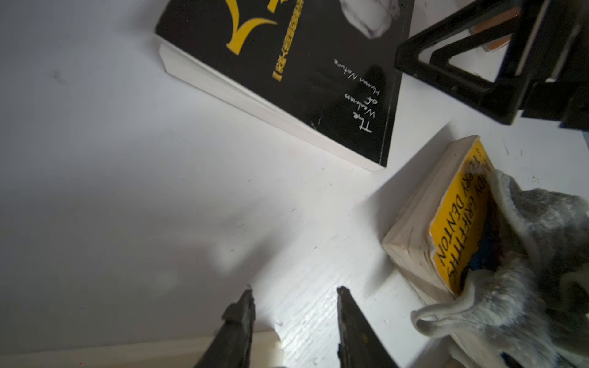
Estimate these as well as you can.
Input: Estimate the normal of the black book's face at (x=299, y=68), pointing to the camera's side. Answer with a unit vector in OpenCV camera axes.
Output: (0.45, -0.09, -0.89)
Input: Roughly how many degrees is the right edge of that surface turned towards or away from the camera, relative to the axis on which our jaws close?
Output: Away from the camera by 27°.
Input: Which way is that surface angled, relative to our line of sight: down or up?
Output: Up.
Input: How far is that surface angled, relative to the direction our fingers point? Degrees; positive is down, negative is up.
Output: -33
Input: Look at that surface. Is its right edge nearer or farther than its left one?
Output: Farther.
